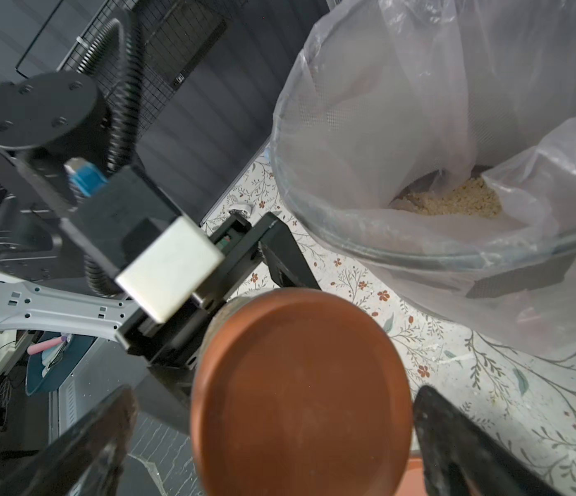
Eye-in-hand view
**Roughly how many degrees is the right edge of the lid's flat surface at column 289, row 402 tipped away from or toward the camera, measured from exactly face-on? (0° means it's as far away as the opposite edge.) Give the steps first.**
Normal (right, down, forward): x=0.24, y=-0.01, z=-0.97
Result: Away from the camera by 15 deg

